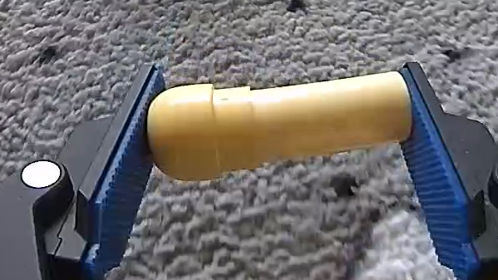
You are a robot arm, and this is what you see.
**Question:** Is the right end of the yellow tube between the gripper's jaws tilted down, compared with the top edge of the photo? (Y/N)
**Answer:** N

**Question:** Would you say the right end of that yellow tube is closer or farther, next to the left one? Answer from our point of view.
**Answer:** farther

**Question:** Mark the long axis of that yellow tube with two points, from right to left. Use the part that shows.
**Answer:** column 409, row 101 and column 148, row 143

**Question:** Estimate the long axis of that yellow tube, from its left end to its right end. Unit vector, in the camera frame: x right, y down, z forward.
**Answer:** [0.99, -0.15, 0.08]

